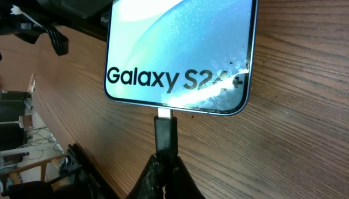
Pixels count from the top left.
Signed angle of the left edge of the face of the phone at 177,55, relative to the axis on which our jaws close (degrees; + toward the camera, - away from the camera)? -24
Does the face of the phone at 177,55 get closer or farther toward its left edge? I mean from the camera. Farther.
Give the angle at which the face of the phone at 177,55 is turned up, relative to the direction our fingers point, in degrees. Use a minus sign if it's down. 22
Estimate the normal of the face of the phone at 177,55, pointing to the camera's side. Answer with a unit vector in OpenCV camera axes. x=-0.39, y=0.05, z=-0.92
